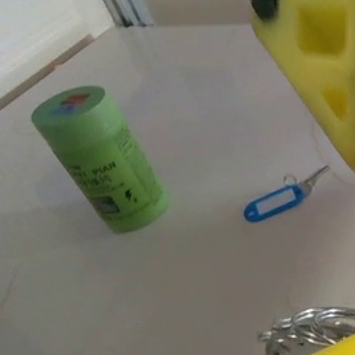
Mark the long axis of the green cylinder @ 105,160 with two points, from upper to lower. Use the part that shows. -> 60,93 and 146,224
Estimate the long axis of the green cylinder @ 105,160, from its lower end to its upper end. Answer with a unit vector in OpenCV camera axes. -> (-0.39, -0.75, -0.53)
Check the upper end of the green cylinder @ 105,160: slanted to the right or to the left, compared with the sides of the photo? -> Left.
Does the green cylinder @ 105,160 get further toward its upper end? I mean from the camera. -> No.
